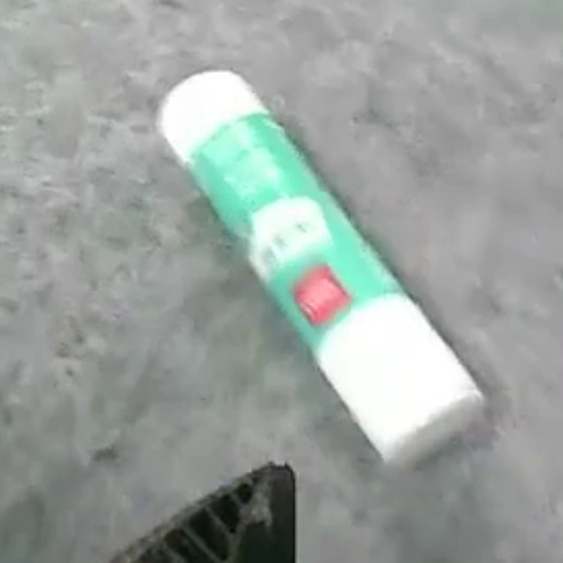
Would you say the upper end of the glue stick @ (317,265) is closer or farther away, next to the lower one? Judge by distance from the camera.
farther away
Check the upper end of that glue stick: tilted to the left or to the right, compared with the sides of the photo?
left
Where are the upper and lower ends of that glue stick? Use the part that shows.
(188,78) and (441,444)
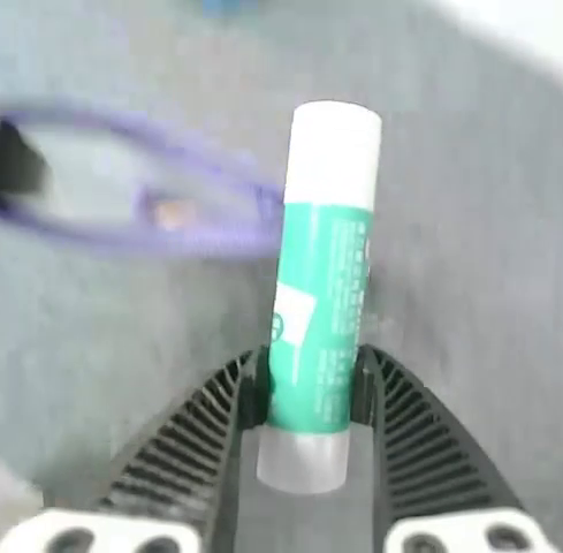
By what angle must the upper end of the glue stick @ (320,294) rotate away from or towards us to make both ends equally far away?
turn it 3° away from us
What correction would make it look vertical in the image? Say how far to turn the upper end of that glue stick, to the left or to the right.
turn it 5° left
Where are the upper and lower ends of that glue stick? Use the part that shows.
(337,101) and (302,494)
